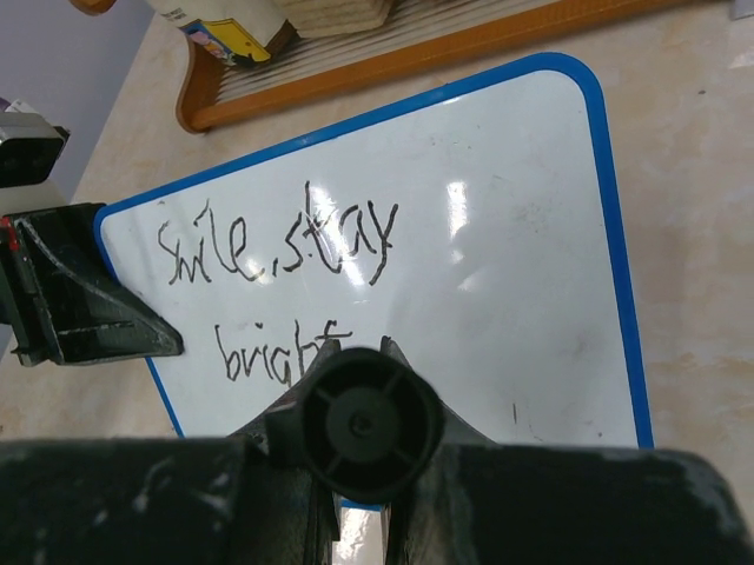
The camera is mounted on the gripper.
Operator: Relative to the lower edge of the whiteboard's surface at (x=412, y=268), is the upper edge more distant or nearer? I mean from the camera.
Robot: nearer
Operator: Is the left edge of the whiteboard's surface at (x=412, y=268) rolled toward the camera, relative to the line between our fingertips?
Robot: no
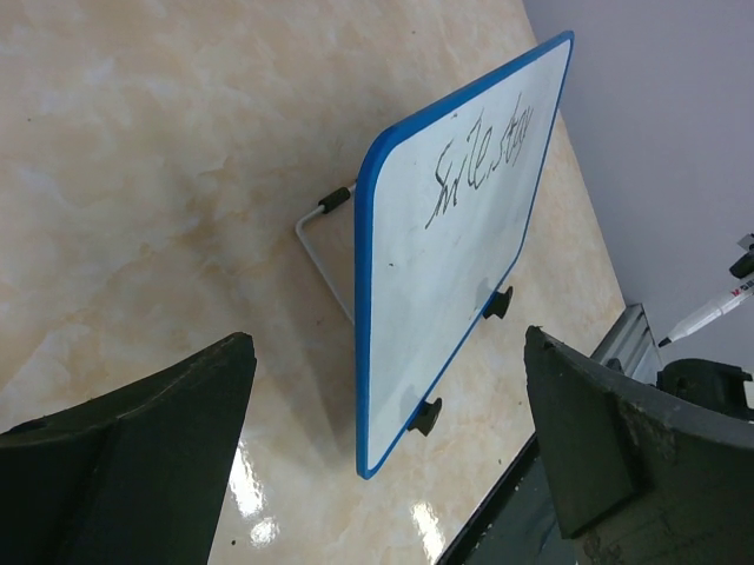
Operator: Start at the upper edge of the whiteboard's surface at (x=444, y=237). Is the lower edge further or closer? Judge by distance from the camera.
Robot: further
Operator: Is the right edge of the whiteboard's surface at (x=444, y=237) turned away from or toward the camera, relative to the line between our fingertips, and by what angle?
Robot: away by 60°
